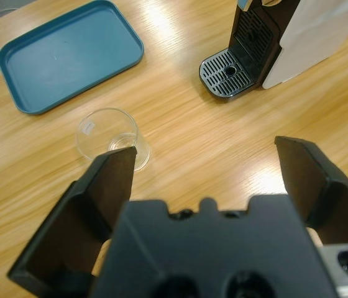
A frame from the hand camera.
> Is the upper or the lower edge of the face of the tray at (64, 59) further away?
upper
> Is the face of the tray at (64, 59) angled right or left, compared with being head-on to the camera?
left
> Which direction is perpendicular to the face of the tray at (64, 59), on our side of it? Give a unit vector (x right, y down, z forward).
x=-0.09, y=-0.27, z=-0.96
